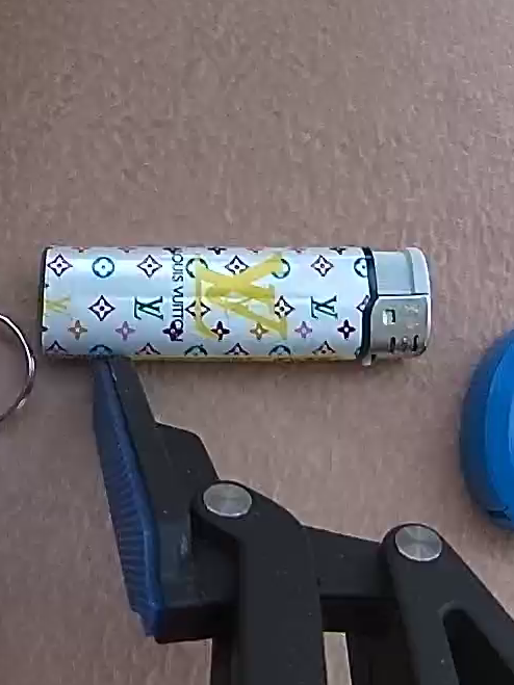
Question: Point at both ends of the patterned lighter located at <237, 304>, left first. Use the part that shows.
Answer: <41, 298> and <430, 303>

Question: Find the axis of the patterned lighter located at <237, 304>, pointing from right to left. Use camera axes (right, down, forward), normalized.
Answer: (-0.98, -0.02, -0.20)

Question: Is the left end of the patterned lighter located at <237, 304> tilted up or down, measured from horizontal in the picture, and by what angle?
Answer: 1° up

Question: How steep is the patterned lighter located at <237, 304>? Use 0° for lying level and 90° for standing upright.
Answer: 0°

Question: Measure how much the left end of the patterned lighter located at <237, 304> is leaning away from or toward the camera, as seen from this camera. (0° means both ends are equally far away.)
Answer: 11° toward the camera

